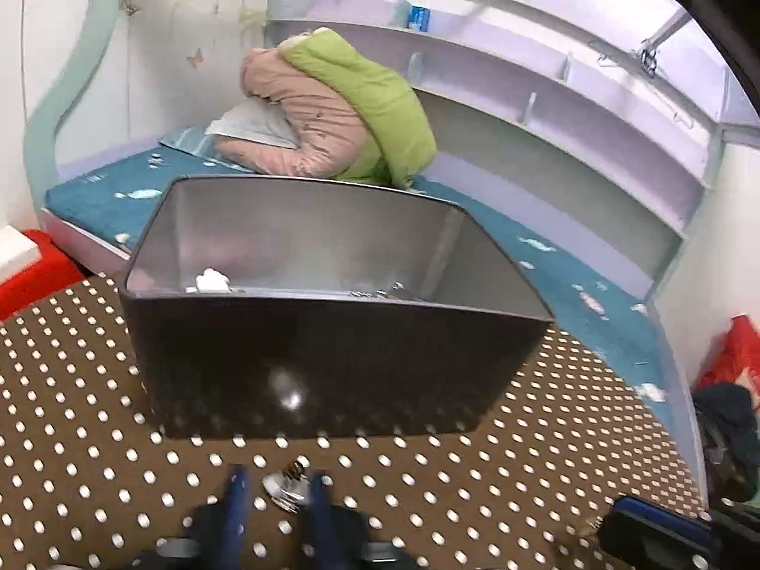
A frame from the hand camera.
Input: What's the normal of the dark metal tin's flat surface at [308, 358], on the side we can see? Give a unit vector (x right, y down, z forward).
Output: (0.25, 0.59, -0.77)
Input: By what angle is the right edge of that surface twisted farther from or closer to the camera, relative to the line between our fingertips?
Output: farther from the camera by 3°
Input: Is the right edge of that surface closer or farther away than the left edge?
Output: farther away
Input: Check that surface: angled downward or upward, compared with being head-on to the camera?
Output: downward
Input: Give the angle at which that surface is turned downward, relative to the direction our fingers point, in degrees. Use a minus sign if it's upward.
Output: 37
